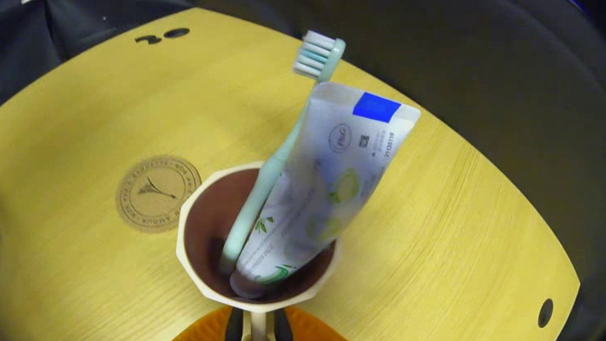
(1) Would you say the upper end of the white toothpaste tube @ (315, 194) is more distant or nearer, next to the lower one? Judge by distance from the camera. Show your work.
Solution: Ends: upper (379, 89); lower (241, 295)
Axis, lower to upper (right, down, forward): [0.41, -0.79, -0.45]
Result: Nearer
